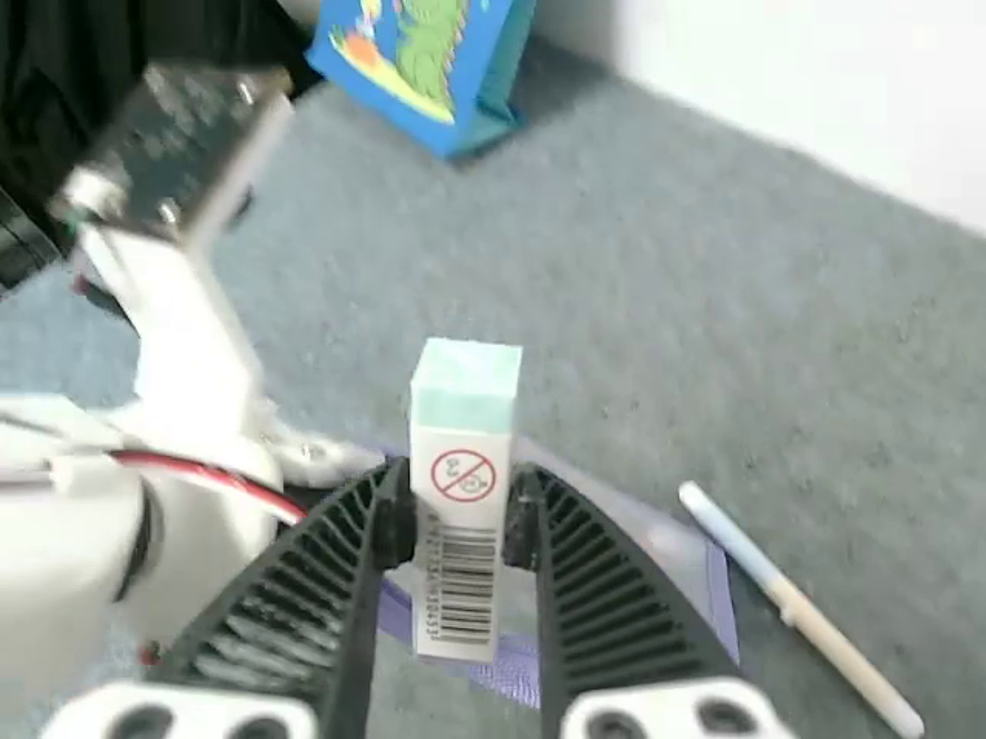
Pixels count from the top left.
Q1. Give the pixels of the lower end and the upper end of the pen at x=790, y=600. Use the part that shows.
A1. x=920, y=738 and x=681, y=484

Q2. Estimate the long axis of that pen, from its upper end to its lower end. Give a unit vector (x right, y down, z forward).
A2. (0.51, 0.61, -0.60)

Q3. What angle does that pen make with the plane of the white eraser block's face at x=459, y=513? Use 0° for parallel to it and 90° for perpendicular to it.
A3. 50°

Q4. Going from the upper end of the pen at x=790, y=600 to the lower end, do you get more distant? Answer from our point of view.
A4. Nope

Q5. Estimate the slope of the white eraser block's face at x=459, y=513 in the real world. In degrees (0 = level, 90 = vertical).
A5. 65°

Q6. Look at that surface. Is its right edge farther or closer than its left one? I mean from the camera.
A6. Closer

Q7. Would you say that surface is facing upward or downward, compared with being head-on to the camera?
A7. Down

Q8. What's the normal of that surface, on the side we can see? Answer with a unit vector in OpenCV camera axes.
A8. (-0.12, 0.50, -0.86)

